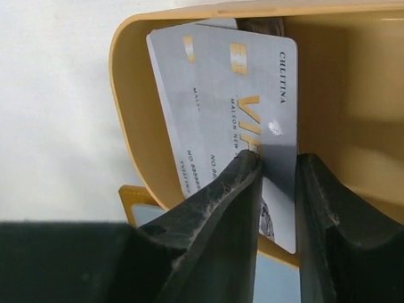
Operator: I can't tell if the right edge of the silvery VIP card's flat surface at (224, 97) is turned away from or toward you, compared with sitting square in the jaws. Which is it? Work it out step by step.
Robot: Normal (right, down, forward): (-0.61, 0.50, -0.62)
Line between the fingertips: (0.98, 0.02, -0.21)
Result: Toward
